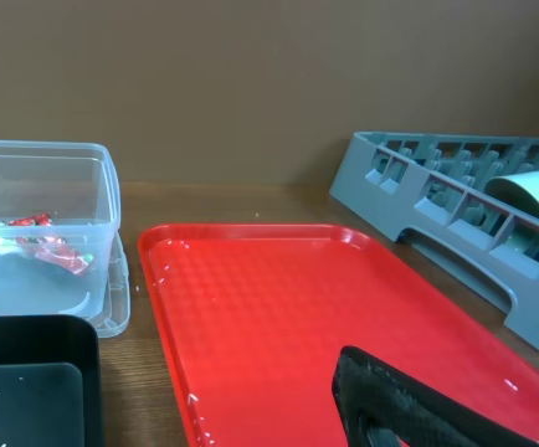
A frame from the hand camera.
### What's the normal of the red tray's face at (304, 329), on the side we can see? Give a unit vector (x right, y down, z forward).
(0.23, -0.87, -0.44)

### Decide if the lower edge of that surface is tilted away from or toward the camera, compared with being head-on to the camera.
toward

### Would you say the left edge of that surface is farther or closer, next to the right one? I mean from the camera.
closer

